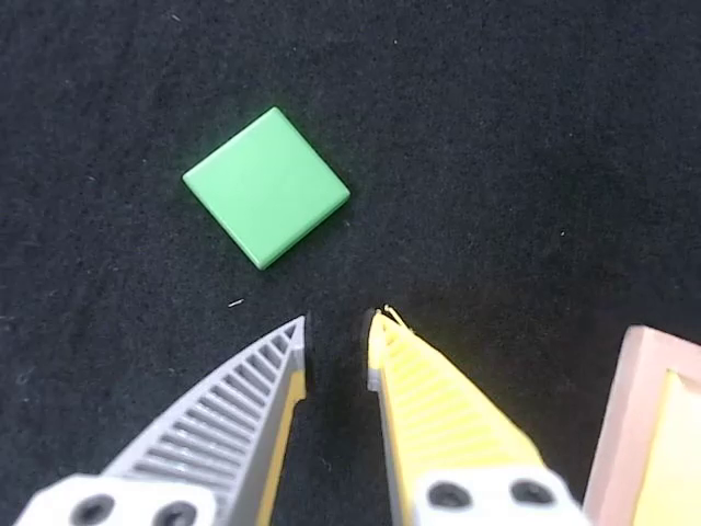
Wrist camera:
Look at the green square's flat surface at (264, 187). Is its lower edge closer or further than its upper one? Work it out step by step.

Normal (right, down, forward): (0.11, -0.11, -0.99)
Result: closer

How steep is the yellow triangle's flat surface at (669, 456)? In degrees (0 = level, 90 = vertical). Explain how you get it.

Normal (right, down, forward): (0.02, -0.14, -0.99)
Up: (0.11, -0.11, -0.99)
Result: 5°

